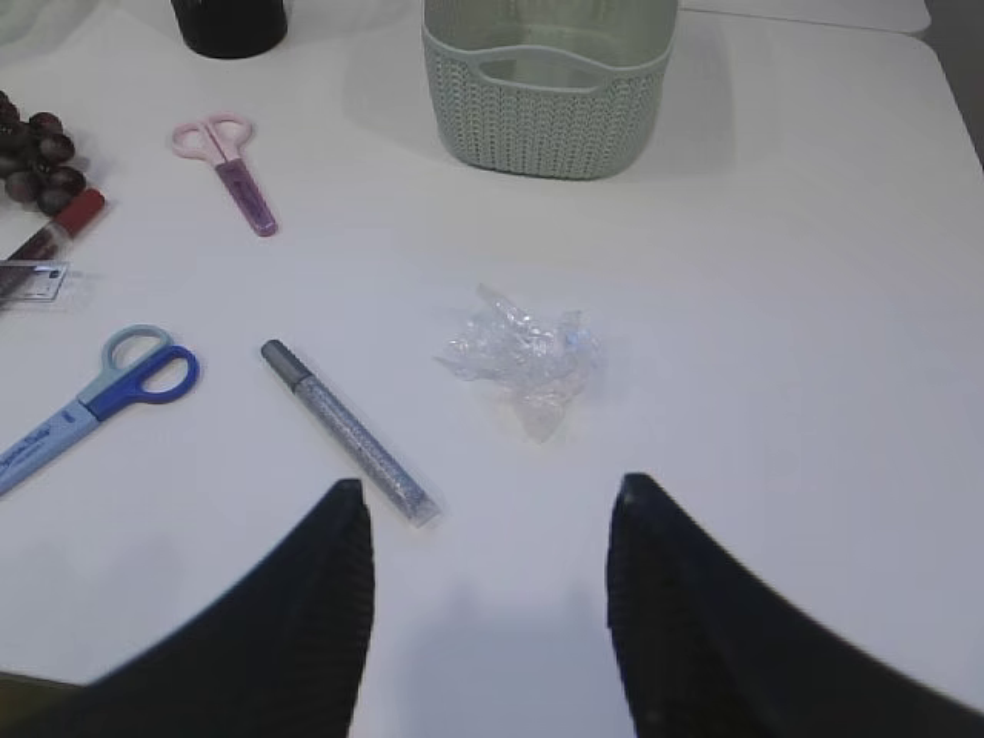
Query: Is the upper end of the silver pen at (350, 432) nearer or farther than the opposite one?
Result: Farther.
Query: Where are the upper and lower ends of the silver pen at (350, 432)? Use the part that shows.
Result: (266, 342) and (431, 521)
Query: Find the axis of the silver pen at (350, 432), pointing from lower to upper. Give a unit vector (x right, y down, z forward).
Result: x=-0.68, y=-0.62, z=0.39
